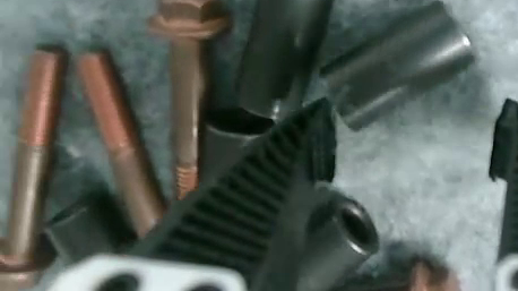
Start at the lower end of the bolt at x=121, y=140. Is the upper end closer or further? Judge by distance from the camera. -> closer
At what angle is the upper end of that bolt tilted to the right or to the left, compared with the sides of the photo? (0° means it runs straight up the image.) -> to the left by 20°
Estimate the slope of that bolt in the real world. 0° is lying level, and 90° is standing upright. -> 3°
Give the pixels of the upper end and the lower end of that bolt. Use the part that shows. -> x=89, y=52 and x=153, y=230
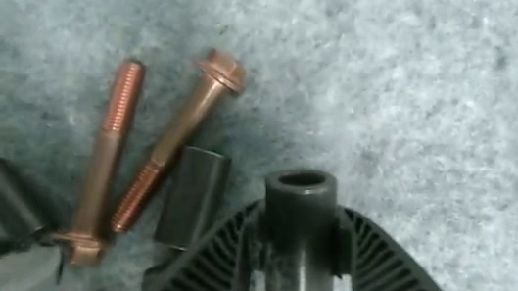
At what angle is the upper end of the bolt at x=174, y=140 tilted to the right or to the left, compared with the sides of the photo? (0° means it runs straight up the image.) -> to the right by 35°
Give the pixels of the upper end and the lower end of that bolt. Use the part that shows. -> x=231, y=58 and x=111, y=230
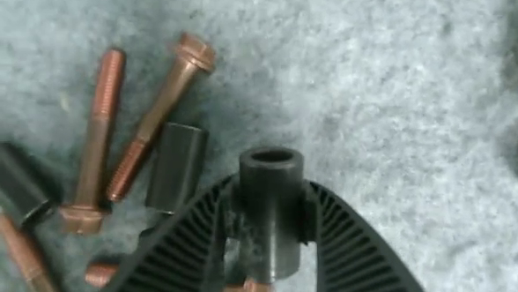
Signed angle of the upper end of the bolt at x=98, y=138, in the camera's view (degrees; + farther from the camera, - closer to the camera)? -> 3
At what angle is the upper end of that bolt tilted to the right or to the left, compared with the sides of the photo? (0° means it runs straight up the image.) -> to the right by 11°
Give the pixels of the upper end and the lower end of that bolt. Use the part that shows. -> x=115, y=49 and x=80, y=233
